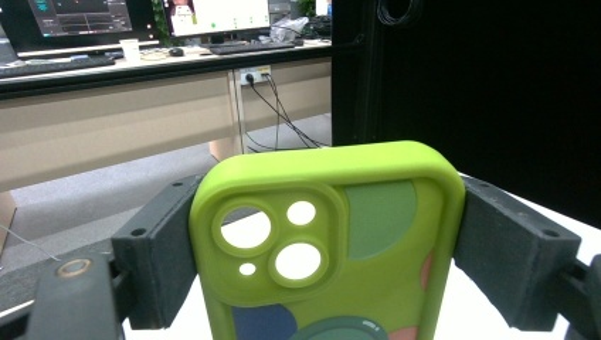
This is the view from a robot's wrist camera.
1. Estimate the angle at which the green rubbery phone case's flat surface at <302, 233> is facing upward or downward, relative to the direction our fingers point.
1° down
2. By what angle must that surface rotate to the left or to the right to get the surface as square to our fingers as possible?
turn it 6° left
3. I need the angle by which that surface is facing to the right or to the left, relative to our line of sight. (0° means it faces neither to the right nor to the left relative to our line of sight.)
8° right
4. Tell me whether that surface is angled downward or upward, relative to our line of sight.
down
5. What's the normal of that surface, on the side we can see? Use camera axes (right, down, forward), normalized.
(0.11, 0.31, -0.94)
